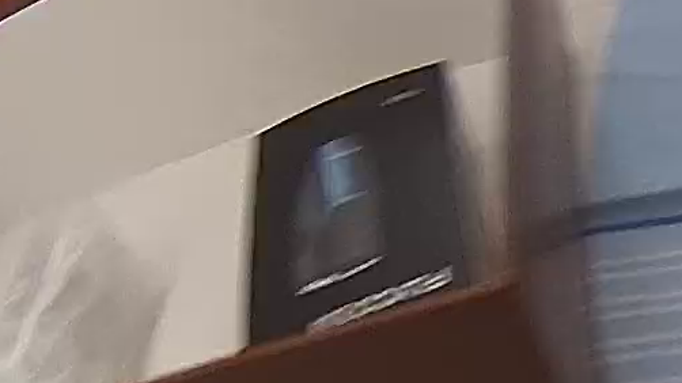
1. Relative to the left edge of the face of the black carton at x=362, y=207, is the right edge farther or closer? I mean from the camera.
Closer
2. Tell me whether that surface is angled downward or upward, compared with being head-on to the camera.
Upward
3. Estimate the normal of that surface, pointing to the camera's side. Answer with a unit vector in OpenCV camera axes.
(-0.39, -0.70, -0.60)
